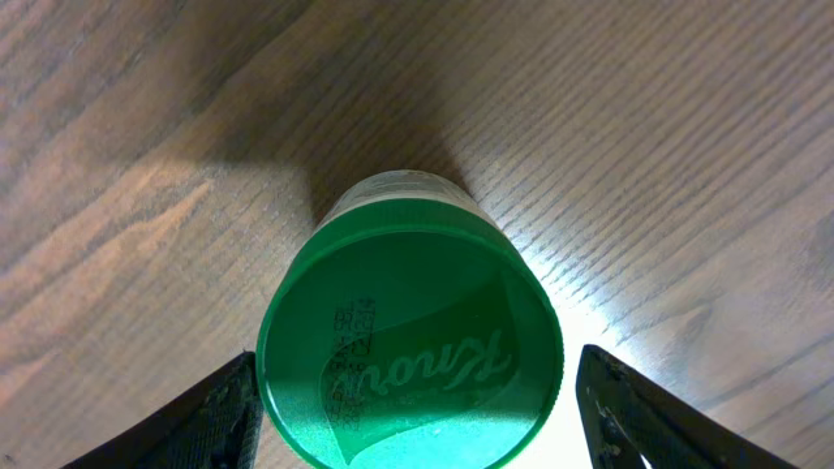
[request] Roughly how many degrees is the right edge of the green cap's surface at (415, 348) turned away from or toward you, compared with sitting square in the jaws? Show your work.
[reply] Normal (right, down, forward): x=0.02, y=0.18, z=-0.98
Line between the fingertips: x=1.00, y=0.01, z=0.00
Result: 1° away
